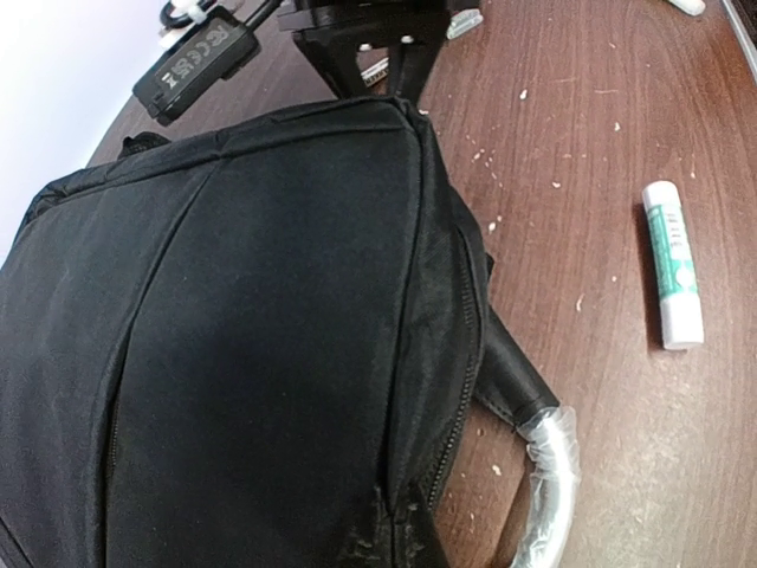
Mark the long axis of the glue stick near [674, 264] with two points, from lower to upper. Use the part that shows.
[684, 349] and [656, 181]
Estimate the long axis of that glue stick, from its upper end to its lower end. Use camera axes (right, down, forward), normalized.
[-0.09, 0.94, -0.33]
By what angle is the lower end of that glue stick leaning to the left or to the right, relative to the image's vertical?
right by 10 degrees
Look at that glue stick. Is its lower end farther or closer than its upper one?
closer
